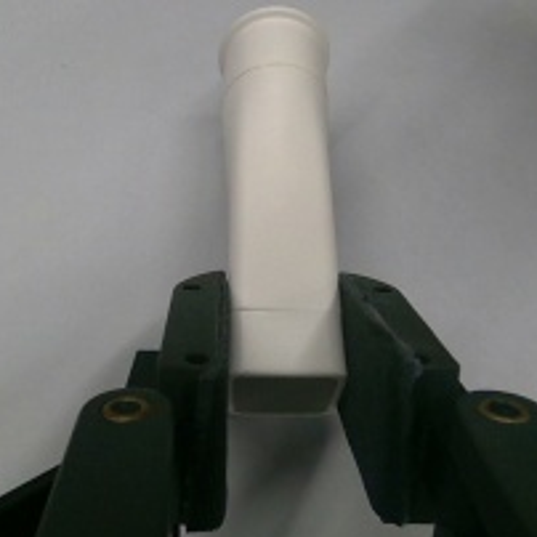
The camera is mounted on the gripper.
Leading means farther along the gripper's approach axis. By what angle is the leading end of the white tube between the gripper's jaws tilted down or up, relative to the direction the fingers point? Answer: 51 deg up.
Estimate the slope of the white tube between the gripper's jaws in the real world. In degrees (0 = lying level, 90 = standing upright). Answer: 8 deg.
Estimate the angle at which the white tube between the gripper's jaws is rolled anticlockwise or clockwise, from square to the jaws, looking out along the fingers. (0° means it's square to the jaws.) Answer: 2 deg anticlockwise.
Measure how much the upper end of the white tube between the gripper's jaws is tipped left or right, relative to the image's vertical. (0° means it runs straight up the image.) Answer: 3 deg left.
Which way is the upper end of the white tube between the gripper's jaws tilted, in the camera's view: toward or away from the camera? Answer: Away from the camera.
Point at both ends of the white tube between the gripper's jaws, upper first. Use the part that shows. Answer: (269, 8) and (291, 414)
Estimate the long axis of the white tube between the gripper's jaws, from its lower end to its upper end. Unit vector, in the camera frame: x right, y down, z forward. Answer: [-0.04, -0.90, 0.44]
